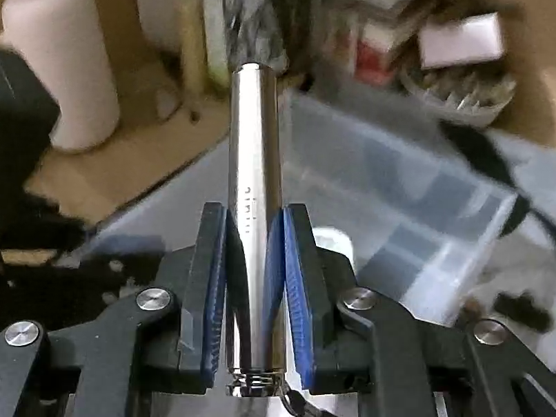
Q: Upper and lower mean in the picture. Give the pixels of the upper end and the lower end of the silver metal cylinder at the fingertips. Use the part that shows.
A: <252, 63> and <257, 396>
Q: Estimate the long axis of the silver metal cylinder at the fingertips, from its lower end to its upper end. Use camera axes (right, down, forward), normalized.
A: x=-0.04, y=-0.93, z=0.36
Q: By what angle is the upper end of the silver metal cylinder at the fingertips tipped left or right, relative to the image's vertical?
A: 1 degree left
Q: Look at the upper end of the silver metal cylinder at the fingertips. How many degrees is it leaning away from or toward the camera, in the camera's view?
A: 21 degrees away
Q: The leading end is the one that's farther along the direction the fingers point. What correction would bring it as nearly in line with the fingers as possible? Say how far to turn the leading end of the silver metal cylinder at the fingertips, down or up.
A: Turn it 42 degrees down
